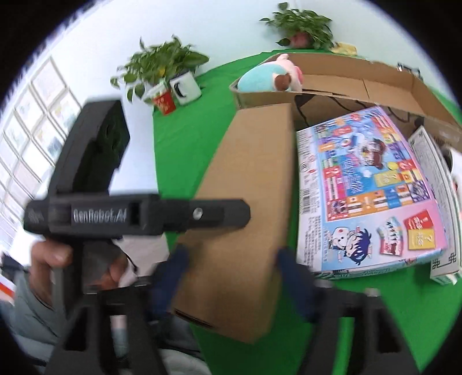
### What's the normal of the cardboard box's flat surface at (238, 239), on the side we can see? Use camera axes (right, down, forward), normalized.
x=-0.32, y=-0.61, z=-0.72

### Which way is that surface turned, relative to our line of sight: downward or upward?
up

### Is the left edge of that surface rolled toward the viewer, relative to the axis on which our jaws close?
no

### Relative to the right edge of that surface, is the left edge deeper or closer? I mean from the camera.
deeper

